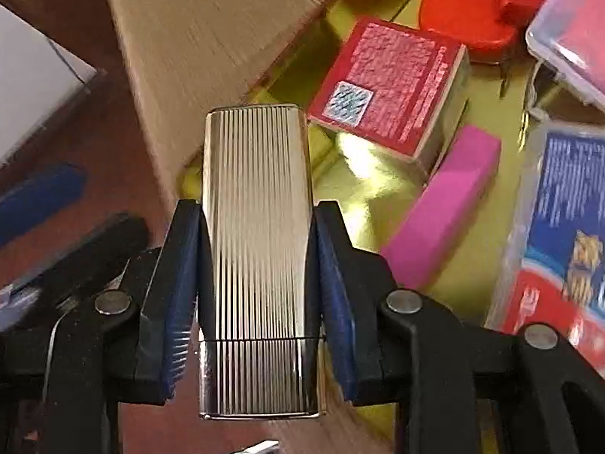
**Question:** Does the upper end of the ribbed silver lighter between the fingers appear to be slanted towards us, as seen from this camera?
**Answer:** No

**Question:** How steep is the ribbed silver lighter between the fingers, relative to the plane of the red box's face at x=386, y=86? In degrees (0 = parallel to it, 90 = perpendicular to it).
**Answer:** 4 degrees

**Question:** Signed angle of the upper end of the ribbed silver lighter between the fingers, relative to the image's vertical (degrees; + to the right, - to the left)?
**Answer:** 0

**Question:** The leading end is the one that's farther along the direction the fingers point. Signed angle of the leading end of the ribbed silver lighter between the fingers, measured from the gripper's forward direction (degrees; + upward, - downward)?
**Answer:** 44

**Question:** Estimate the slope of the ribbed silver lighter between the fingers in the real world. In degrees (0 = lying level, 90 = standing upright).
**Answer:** 2 degrees

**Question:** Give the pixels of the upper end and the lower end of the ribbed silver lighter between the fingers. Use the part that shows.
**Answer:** x=258, y=104 and x=260, y=420

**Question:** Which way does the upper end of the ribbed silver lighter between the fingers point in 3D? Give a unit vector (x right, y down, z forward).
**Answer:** [-0.04, -0.97, 0.26]

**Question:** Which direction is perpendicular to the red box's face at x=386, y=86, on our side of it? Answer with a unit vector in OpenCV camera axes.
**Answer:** [-0.36, -0.16, -0.92]

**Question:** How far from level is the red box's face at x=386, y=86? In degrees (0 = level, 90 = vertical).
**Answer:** 3 degrees

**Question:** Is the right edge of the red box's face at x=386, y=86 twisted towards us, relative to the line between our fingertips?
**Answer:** Yes

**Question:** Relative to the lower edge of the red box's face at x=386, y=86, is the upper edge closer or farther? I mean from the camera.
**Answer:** Farther

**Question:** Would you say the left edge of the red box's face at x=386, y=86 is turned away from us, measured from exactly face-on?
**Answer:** Yes

